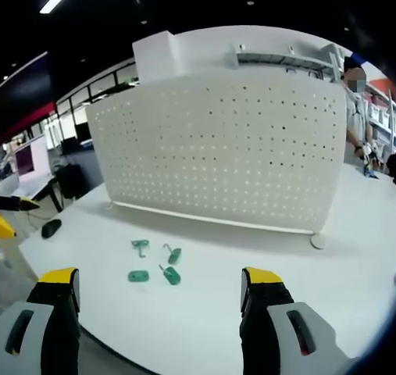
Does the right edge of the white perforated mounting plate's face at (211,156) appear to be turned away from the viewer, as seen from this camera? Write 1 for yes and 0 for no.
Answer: 0
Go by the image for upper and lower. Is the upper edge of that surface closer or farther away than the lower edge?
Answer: closer
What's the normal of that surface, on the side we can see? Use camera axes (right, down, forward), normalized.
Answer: x=-0.29, y=0.45, z=-0.84
